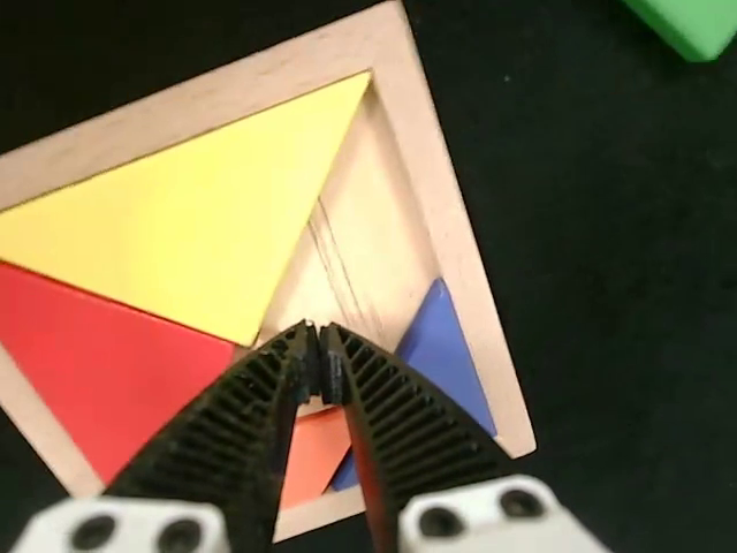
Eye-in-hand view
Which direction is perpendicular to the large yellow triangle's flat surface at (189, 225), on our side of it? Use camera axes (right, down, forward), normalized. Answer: [0.13, 0.34, -0.93]
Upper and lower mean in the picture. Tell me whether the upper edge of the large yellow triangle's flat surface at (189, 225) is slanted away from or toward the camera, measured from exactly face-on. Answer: Toward.
